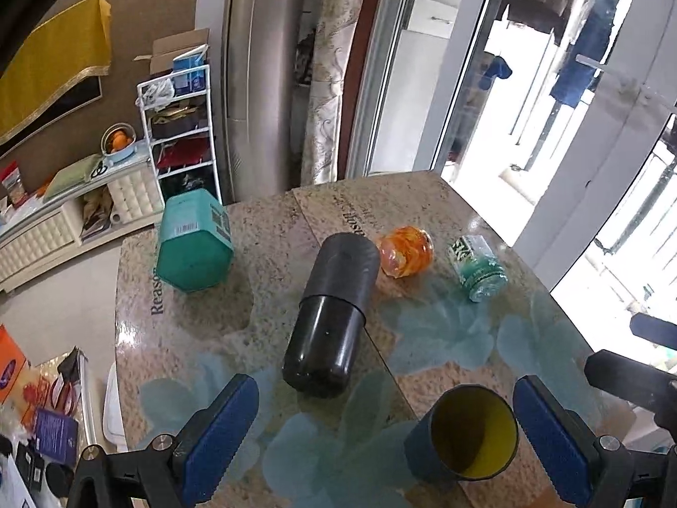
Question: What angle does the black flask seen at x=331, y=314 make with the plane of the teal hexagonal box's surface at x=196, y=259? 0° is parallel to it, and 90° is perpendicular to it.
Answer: 56 degrees

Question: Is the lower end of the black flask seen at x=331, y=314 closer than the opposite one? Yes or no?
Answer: yes

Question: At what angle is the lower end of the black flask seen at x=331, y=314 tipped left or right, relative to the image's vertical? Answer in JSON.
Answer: {"direction": "left", "degrees": 14}

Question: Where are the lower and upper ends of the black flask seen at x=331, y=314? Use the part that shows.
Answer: x=312, y=395 and x=352, y=233

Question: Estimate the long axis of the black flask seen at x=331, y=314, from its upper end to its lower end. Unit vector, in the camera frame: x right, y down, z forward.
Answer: (-0.22, 0.78, -0.59)

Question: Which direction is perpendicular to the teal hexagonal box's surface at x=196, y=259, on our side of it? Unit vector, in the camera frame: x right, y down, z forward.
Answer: (0.35, 0.69, -0.64)

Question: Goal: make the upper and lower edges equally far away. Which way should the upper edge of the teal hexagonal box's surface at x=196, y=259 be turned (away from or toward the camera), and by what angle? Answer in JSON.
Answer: {"turn": "away", "degrees": 44}

